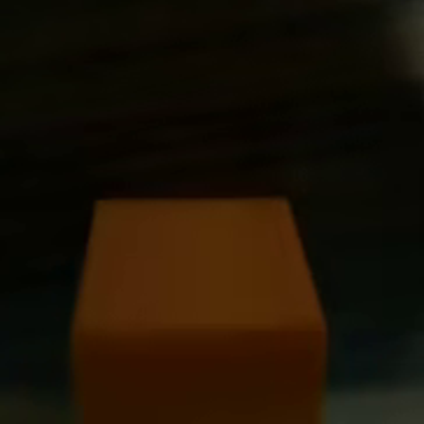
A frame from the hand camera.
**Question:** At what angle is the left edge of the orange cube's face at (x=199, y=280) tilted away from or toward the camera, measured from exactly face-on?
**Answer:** 0°

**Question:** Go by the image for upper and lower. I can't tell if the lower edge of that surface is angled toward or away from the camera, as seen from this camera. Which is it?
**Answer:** toward

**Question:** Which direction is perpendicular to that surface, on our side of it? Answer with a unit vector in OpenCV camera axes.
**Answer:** (0.01, -0.88, -0.47)

